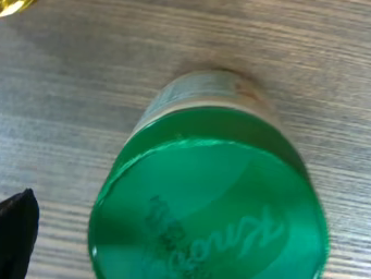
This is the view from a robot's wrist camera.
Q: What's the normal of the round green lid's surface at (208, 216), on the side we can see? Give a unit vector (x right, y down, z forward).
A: (-0.10, 0.33, -0.94)
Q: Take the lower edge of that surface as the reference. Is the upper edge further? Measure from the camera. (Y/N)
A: N
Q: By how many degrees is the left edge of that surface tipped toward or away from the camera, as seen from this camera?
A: 2° away from the camera
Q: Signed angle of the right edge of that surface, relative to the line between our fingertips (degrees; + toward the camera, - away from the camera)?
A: 2
